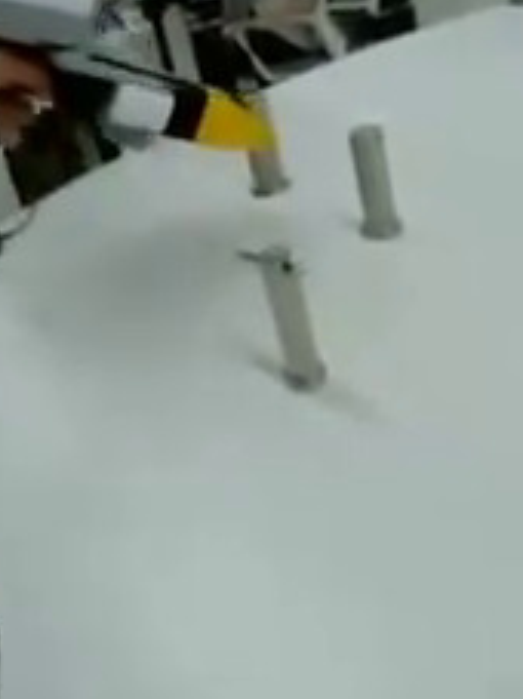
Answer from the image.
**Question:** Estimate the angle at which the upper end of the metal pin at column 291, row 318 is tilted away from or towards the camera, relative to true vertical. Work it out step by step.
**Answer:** Ends: upper column 275, row 245; lower column 308, row 391
Axis, lower to upper (right, down, forward): (-0.22, -0.80, -0.56)
Up: (-0.24, -0.79, -0.56)
Result: 0 degrees

